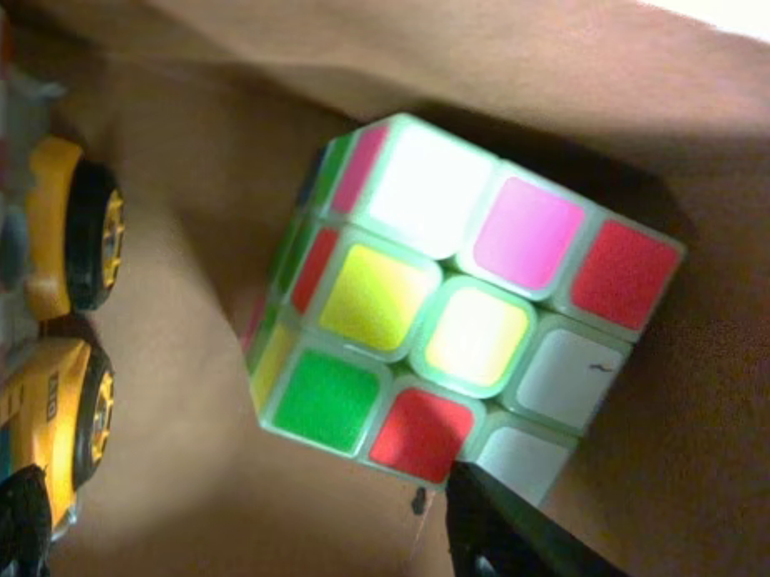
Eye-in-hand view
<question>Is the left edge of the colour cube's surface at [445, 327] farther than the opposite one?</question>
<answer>No</answer>
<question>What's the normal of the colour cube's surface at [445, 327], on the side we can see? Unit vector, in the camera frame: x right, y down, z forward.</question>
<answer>x=0.33, y=0.18, z=-0.93</answer>
